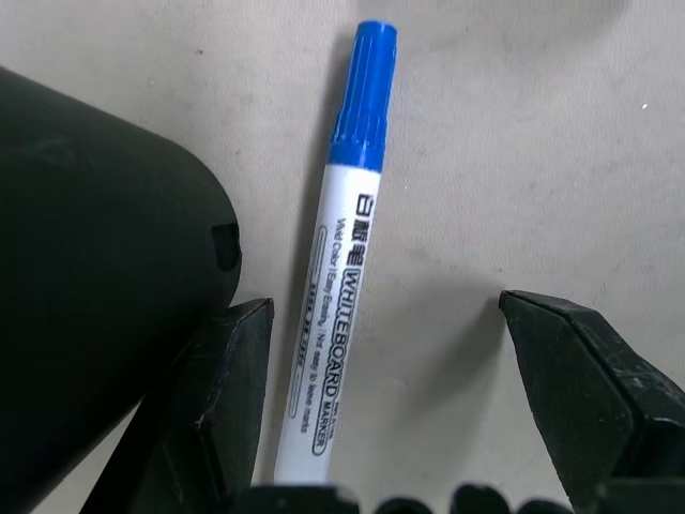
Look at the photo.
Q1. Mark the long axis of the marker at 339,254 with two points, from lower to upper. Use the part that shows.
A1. 298,486 and 380,21

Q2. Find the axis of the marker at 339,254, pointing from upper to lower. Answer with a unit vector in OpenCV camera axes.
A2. (-0.17, 0.97, 0.16)

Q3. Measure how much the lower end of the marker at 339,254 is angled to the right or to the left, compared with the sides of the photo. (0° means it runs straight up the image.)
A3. to the left by 10°

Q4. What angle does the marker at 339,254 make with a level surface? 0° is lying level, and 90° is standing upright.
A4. 1°

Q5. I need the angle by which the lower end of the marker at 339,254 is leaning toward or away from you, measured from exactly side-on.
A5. away from me by 12°

